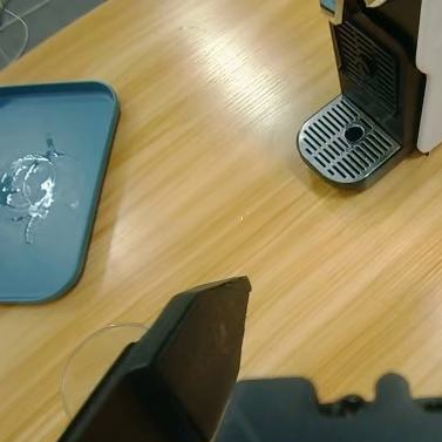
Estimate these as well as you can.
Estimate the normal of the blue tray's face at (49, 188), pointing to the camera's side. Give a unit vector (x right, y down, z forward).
x=-0.36, y=-0.43, z=-0.82

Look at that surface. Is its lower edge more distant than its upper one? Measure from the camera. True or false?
false

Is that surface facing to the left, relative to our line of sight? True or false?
true

